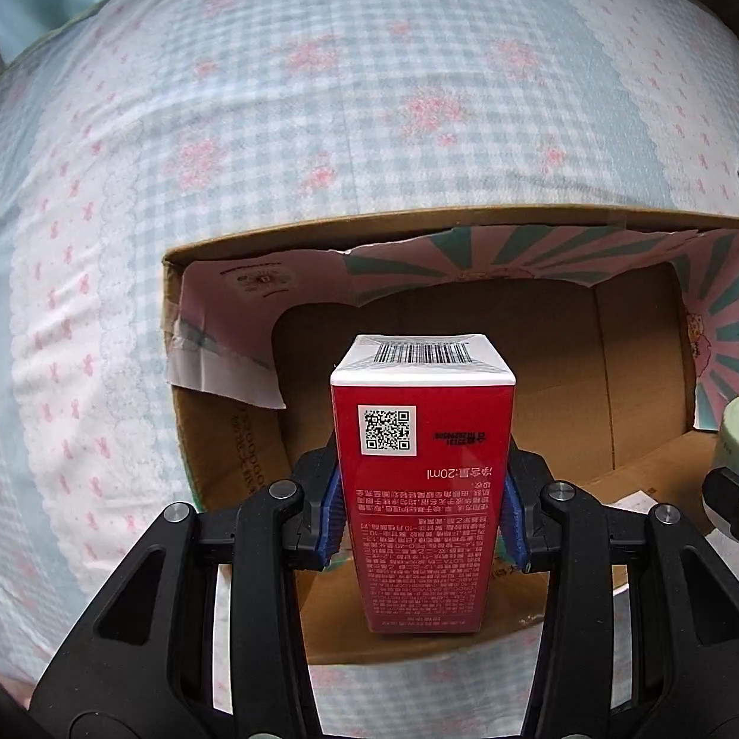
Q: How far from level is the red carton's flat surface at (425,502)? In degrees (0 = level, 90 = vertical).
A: 18°.
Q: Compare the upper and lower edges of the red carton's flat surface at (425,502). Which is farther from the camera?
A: Lower.
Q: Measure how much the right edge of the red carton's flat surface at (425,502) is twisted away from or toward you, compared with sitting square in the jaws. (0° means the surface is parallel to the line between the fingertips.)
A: Away by 1°.
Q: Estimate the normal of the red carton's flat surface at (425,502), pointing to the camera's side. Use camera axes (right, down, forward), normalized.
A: (-0.10, 0.34, -0.94)
